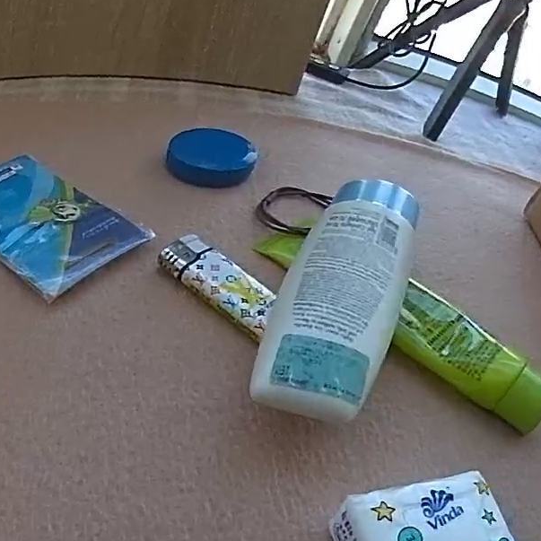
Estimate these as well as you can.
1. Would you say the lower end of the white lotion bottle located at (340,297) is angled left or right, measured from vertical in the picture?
Left.
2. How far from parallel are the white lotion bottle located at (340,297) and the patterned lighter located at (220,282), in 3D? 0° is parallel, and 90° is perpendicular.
64 degrees.
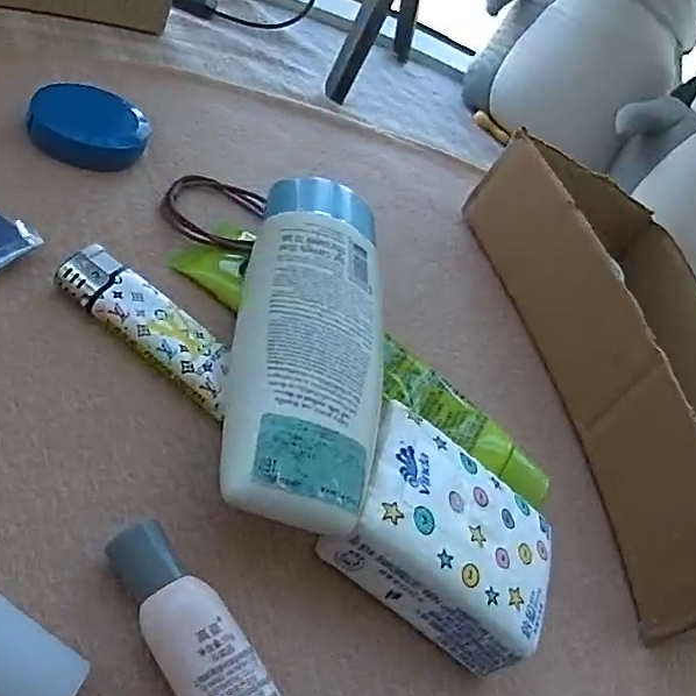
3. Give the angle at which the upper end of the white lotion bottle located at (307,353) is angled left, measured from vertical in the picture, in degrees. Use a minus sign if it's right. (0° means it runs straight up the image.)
-5
